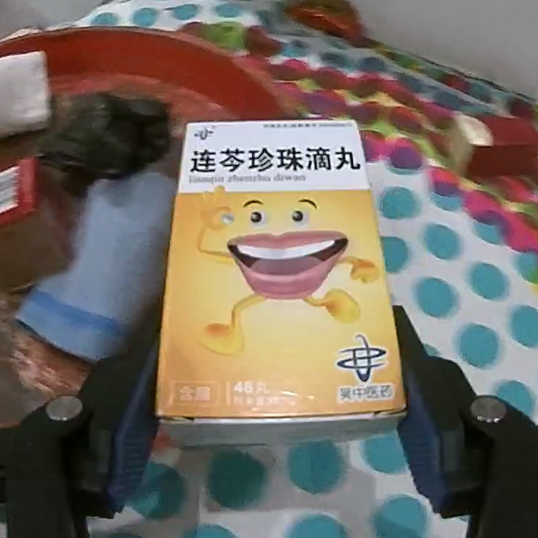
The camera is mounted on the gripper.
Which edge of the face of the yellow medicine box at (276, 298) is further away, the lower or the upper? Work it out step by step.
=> Normal (right, down, forward): [0.01, -0.48, -0.88]
Result: The upper edge.
